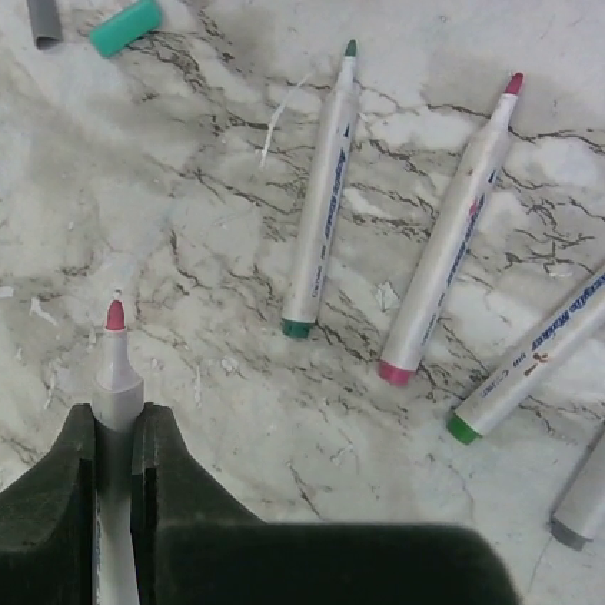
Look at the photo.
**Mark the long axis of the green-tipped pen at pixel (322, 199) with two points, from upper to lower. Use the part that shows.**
(354, 40) and (294, 337)

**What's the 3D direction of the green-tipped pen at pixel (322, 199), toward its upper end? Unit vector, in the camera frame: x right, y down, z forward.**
(0.19, -0.98, -0.04)

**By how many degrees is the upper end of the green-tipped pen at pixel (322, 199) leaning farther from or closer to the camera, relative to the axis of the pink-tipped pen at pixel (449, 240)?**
Farther by 3 degrees

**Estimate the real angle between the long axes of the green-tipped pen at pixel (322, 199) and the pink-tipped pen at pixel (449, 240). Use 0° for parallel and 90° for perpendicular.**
8 degrees

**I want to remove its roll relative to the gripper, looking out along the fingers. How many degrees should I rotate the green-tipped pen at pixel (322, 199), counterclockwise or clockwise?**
Turn it CCW by 13 degrees

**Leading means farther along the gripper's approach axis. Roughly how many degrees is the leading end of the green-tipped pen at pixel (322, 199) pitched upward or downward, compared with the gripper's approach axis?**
Up by 49 degrees

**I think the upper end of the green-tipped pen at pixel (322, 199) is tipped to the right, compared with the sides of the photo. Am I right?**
Yes

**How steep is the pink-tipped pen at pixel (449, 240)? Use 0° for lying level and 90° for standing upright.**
0 degrees

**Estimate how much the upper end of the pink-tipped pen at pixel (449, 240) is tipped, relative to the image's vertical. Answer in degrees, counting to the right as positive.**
22

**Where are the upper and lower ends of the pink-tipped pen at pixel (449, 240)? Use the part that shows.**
(518, 72) and (391, 382)

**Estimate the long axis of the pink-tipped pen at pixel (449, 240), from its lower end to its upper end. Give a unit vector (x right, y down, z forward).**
(0.32, -0.94, -0.08)

